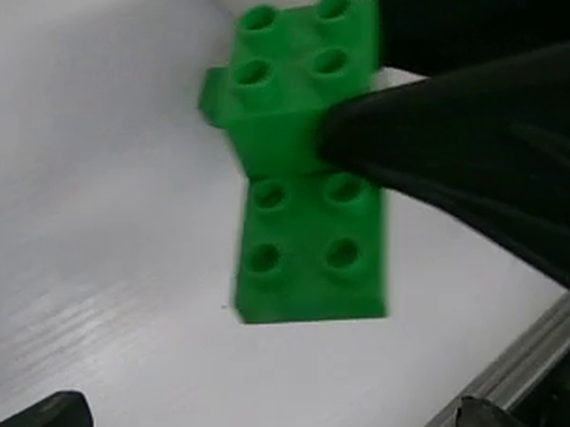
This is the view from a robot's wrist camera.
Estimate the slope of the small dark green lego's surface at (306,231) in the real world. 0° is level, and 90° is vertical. 64 deg
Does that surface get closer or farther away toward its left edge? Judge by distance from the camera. Farther away
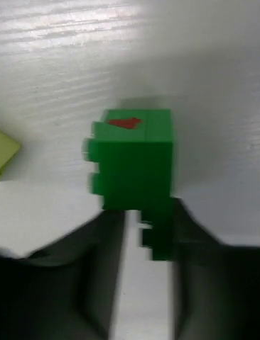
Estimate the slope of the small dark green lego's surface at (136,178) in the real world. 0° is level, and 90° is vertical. 3 deg
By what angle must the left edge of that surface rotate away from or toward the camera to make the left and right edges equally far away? Turn it toward the camera by 7 deg
